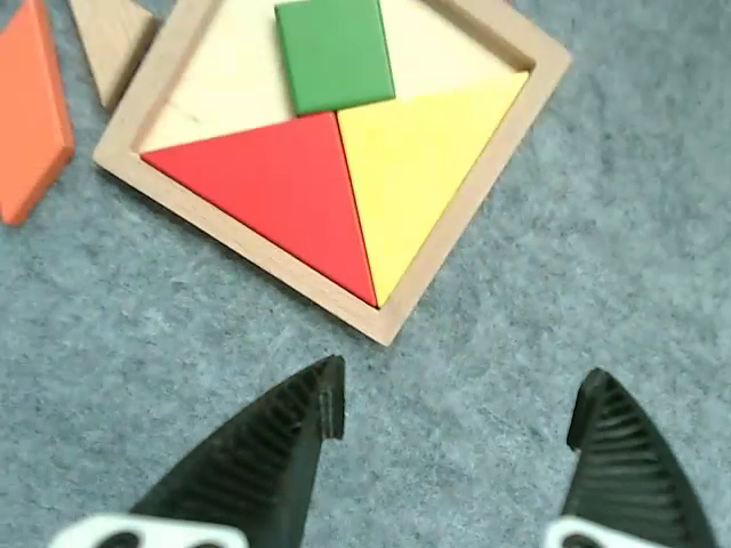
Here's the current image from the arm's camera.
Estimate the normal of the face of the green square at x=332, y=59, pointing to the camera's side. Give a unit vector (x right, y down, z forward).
(0.01, 0.13, -0.99)
